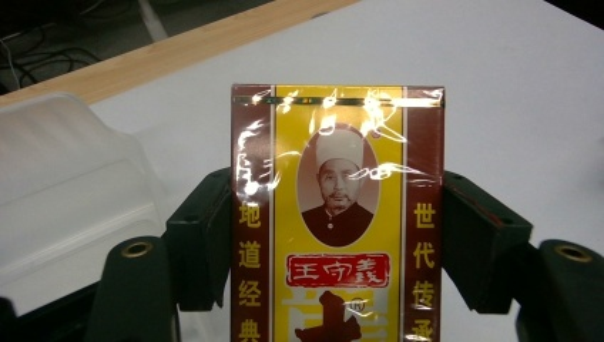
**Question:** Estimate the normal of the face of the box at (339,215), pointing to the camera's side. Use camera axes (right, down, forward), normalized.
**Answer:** [0.02, -0.06, -1.00]

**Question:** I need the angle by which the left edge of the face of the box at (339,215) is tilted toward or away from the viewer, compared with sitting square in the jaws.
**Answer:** 1° toward.

